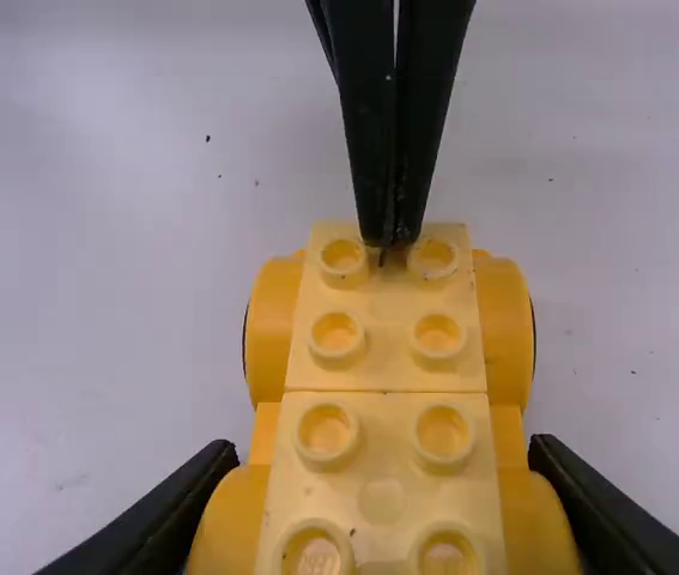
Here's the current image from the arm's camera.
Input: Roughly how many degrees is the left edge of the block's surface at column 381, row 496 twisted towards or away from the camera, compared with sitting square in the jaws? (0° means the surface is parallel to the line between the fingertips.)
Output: 0 degrees.
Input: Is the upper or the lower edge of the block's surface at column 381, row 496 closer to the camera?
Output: The lower edge.
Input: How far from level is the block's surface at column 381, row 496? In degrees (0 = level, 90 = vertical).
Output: 1 degree.
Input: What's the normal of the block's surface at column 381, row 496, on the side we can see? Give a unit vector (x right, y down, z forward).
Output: x=-0.10, y=-0.60, z=-0.80
